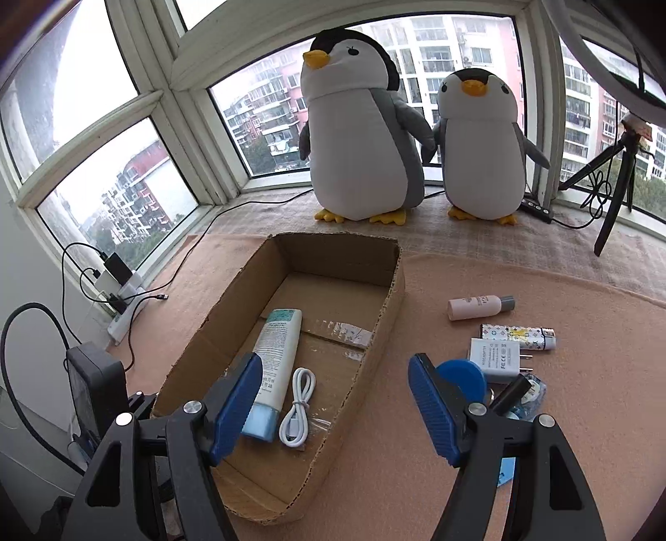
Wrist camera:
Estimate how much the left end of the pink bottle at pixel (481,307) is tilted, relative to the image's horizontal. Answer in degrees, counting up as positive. -7
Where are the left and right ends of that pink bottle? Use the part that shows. (447,311) and (515,302)
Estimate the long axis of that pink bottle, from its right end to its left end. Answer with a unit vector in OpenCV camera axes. (-0.98, 0.11, 0.18)
